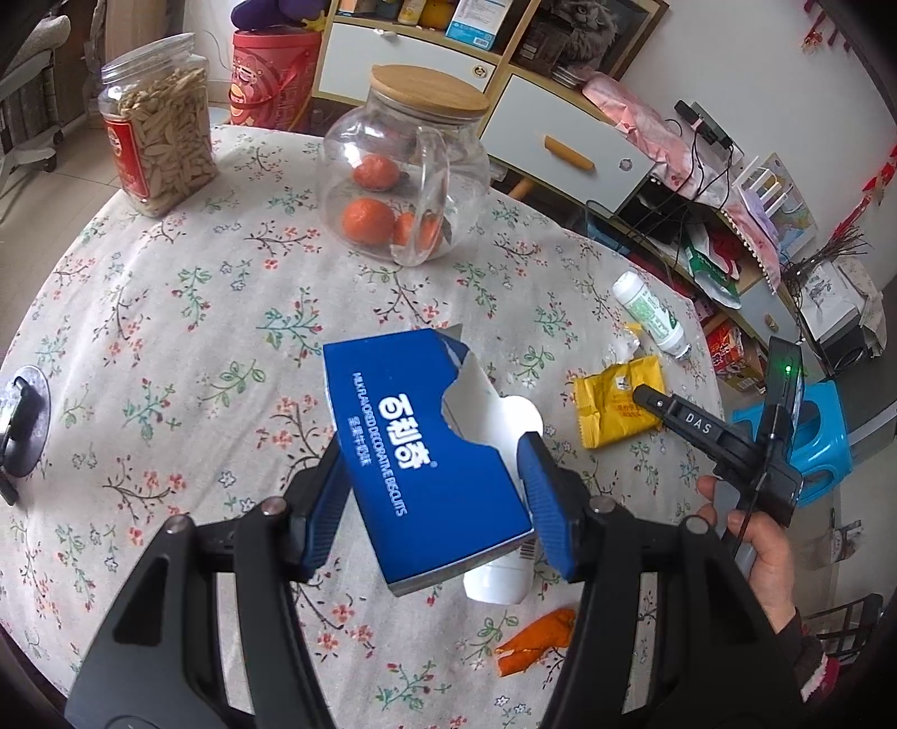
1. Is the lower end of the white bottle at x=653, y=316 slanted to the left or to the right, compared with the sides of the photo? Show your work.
Ends: lower x=684, y=357; upper x=619, y=277
Result: right
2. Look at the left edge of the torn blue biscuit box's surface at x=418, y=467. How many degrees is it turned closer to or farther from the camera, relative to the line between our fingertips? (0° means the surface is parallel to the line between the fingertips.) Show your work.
Normal (right, down, forward): x=0.14, y=-0.62, z=-0.77
Line between the fingertips: x=1.00, y=0.01, z=0.05
Result: closer by 6°
